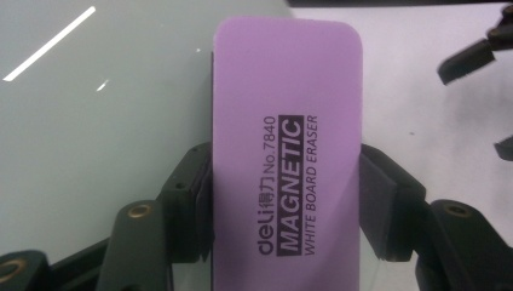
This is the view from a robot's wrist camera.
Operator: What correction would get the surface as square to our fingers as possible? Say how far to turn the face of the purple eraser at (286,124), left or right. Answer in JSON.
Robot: {"turn": "left", "degrees": 6}
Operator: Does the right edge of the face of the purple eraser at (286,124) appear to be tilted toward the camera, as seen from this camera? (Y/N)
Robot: N
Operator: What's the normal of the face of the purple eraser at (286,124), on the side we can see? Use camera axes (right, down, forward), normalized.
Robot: (0.10, -0.01, -1.00)
